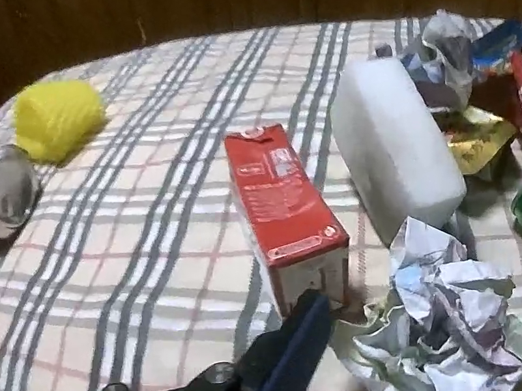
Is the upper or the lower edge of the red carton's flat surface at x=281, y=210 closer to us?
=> The lower edge.
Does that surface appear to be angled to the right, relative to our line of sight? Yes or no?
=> No.
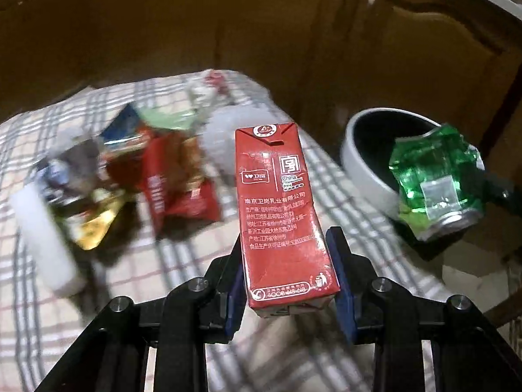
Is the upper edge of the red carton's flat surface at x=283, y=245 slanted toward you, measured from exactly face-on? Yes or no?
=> No.
